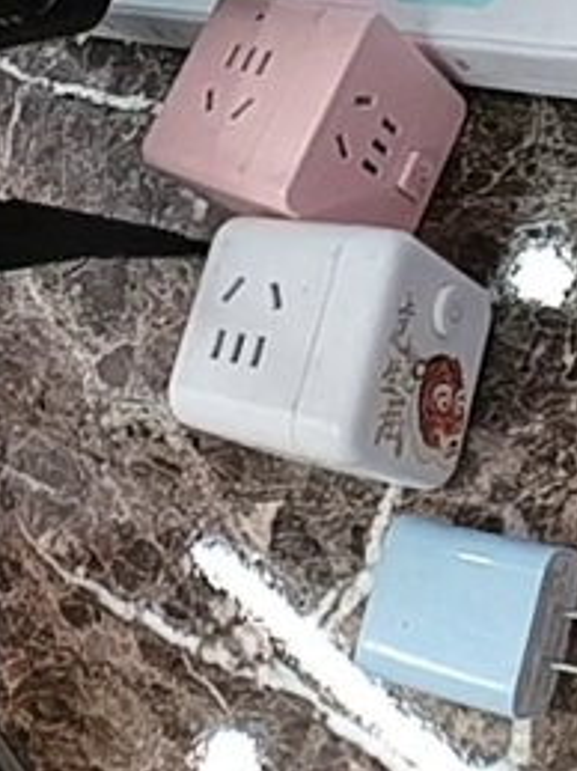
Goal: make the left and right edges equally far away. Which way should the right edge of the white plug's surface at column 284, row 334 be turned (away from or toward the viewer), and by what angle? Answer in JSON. {"turn": "away", "degrees": 36}
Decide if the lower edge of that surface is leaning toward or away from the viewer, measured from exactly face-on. Toward
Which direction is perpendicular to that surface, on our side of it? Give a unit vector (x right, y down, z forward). [-0.57, -0.24, -0.79]
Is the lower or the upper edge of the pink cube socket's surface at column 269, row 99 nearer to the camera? The lower edge
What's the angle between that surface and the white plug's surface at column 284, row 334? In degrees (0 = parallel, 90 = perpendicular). 2°
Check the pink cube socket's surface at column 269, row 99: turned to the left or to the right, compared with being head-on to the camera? Left
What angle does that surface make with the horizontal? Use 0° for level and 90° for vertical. 2°
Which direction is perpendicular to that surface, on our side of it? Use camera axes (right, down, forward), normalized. [-0.54, -0.22, -0.81]
